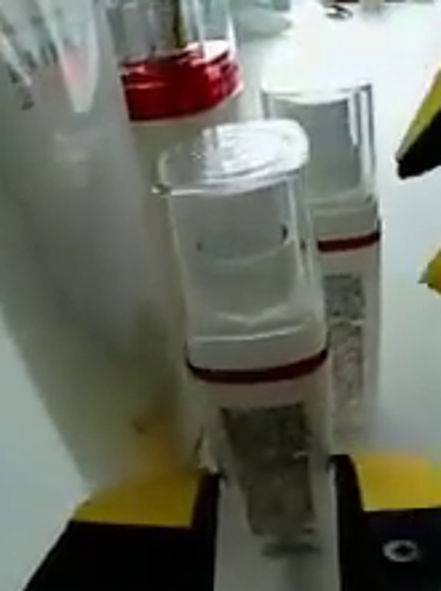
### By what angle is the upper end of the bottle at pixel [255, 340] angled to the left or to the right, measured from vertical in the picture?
to the left by 10°

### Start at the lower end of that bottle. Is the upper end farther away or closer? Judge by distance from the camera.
closer

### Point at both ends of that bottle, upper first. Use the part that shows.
[220, 126] and [294, 551]

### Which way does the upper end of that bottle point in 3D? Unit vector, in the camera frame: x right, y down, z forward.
[-0.16, -0.86, -0.48]

